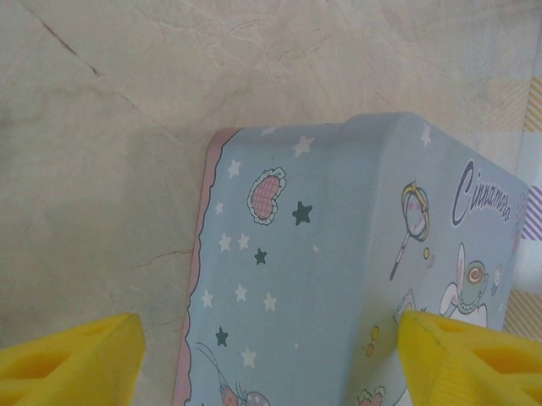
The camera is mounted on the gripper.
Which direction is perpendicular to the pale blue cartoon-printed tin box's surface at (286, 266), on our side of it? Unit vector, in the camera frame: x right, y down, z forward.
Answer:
x=-0.71, y=-0.07, z=-0.70
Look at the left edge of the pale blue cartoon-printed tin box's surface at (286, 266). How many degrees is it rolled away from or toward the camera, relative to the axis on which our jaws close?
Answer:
46° away
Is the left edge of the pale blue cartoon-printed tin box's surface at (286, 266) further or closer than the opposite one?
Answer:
further
